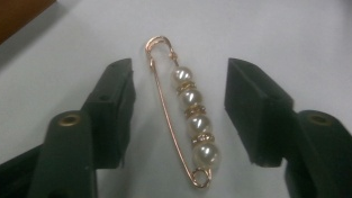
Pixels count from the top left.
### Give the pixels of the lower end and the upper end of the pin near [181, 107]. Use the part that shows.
[209, 186] and [156, 36]

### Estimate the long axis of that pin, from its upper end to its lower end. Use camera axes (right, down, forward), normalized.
x=0.29, y=0.86, z=-0.43

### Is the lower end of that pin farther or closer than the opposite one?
Closer

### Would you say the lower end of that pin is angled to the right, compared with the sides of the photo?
Yes

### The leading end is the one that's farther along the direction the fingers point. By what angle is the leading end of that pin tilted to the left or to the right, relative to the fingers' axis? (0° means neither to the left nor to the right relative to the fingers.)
18° to the left

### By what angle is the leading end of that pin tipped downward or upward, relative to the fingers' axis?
36° upward

